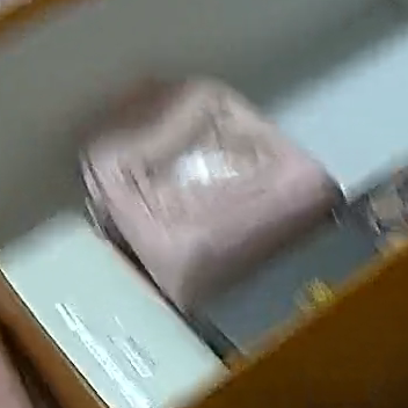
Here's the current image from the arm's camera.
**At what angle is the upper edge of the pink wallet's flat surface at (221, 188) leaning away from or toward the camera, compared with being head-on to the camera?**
away from the camera by 46°

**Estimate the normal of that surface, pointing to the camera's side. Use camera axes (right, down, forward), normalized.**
[-0.17, -0.70, -0.69]

